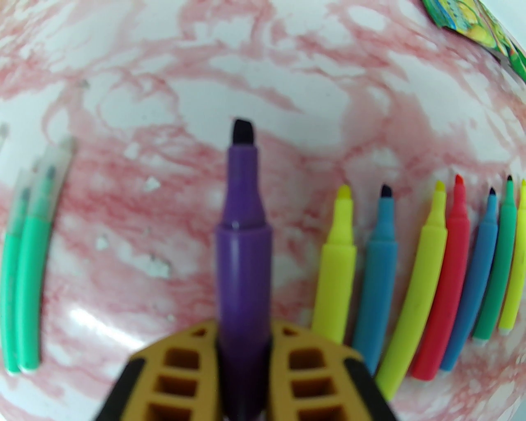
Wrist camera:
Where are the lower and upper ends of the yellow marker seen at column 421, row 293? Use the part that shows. column 379, row 398 and column 440, row 181
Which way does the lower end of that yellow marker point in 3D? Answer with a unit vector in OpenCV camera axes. (-0.27, 0.95, -0.13)
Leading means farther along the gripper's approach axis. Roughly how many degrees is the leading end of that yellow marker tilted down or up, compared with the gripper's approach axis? 53 degrees up.
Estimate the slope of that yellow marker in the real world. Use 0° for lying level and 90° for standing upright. 1 degree.
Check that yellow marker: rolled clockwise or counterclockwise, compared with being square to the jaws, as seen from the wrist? Clockwise.
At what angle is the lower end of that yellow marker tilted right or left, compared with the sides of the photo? 16 degrees left.
